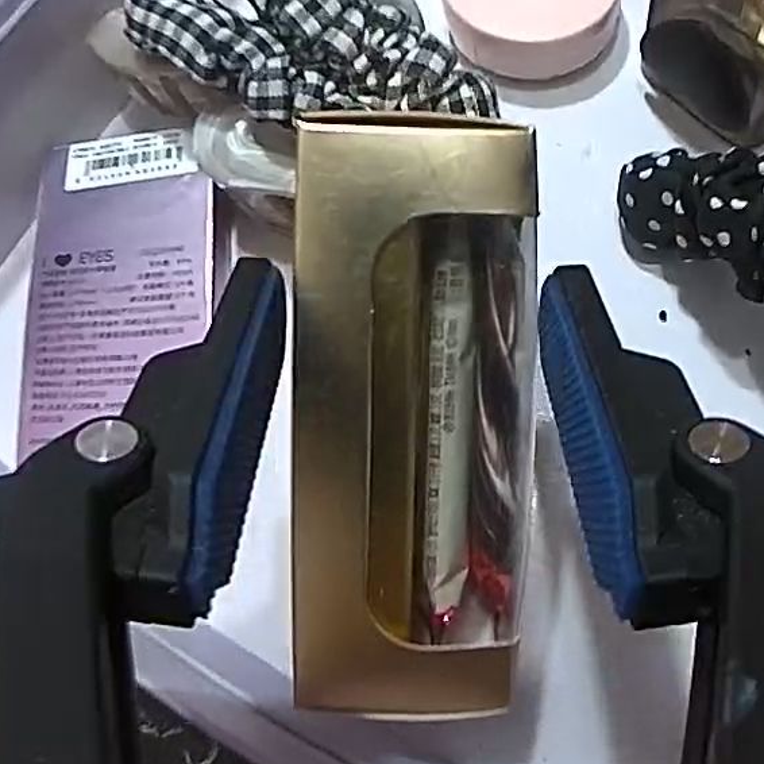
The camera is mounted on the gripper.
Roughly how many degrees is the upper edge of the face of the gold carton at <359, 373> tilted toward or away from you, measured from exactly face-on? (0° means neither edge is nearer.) 8° toward me
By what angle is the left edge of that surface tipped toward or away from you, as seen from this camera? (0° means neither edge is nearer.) 5° away from me
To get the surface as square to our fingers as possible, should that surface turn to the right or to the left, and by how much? Turn it 3° to the right
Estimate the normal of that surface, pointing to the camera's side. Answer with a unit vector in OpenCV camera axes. x=-0.07, y=0.14, z=-0.99
